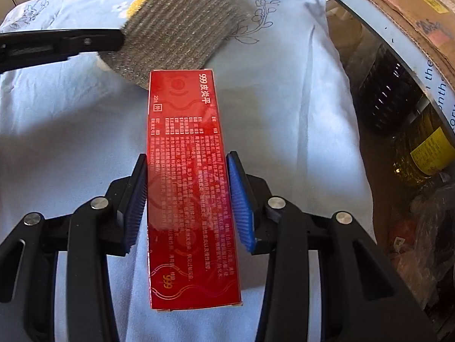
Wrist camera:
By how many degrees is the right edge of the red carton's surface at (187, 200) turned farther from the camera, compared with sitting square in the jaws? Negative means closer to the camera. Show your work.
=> Normal (right, down, forward): (0.14, -0.32, -0.94)
Line between the fingertips: (0.98, -0.02, 0.17)
Result: -1
